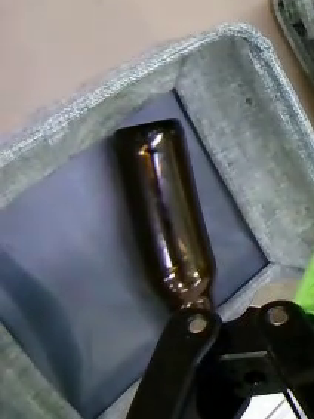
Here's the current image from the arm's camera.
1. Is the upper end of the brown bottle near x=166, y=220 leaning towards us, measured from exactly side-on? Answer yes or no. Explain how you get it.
Ends: upper x=143, y=125; lower x=196, y=313
Axis, lower to upper (right, down, forward): (-0.25, -0.94, -0.22)
Result: Yes.
